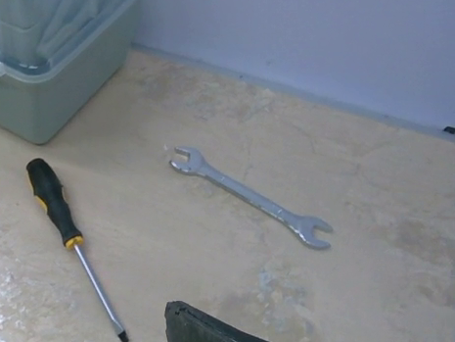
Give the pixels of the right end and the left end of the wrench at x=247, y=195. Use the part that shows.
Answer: x=331, y=243 and x=173, y=152
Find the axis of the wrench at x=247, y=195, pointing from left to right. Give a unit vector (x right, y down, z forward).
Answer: [0.85, 0.52, -0.11]
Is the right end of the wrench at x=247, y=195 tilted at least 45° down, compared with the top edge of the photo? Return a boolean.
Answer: False
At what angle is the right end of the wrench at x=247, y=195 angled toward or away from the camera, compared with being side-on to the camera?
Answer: 3° toward the camera
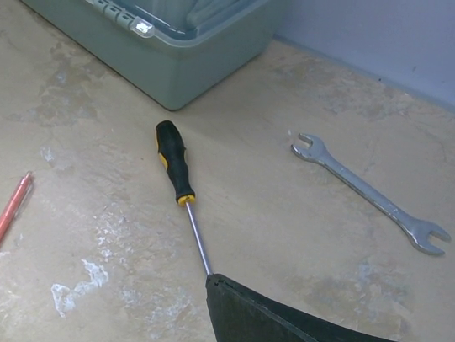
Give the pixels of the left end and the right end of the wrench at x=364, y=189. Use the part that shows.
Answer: x=296, y=137 and x=446, y=251
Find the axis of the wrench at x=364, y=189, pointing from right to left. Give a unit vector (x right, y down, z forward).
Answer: [-0.69, -0.66, 0.31]
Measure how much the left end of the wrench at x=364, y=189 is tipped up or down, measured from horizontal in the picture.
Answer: 37° up
